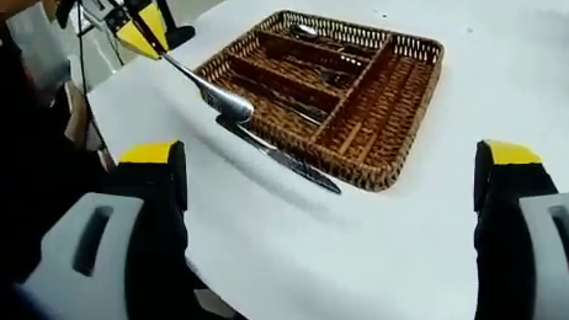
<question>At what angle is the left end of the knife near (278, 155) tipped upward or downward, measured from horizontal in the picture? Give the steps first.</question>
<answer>Ends: left (218, 115); right (342, 190)
Result: upward by 31°</answer>
